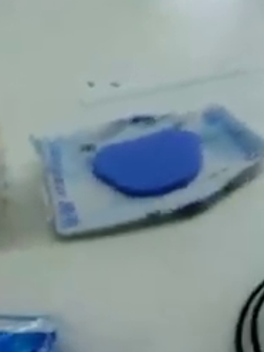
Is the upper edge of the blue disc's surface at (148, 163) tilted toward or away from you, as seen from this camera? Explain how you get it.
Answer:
Normal (right, down, forward): x=0.02, y=-0.65, z=-0.76
Result: away
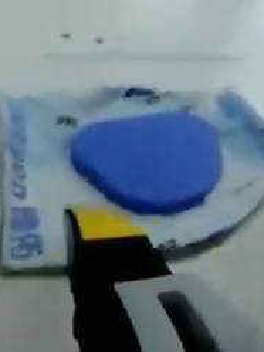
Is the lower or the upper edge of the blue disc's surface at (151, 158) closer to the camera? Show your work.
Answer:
Normal (right, down, forward): x=0.34, y=-0.58, z=-0.74
Result: lower
